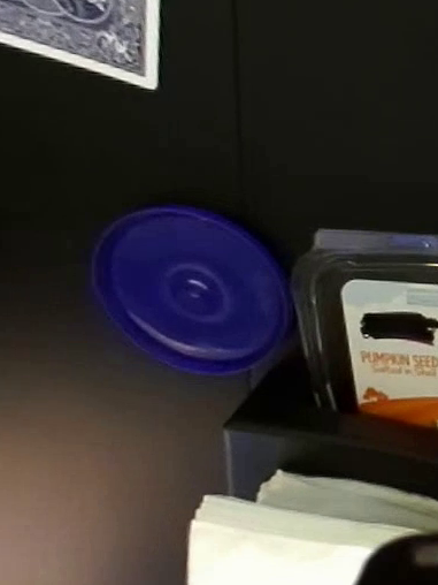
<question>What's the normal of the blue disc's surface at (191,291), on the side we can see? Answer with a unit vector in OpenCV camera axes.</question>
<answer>[-0.47, 0.45, -0.76]</answer>
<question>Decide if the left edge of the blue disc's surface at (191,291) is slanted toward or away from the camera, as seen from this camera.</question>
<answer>away from the camera</answer>
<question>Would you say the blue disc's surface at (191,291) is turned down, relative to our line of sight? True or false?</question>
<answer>true</answer>
